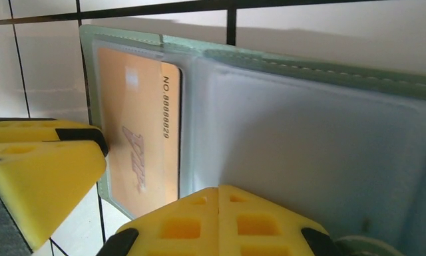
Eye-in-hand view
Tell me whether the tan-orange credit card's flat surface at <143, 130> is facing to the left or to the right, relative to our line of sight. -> left
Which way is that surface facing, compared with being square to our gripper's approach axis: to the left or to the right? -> left
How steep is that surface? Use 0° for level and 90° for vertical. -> 3 degrees
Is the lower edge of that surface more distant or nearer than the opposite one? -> more distant
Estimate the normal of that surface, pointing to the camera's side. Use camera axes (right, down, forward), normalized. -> [-0.63, 0.25, -0.73]
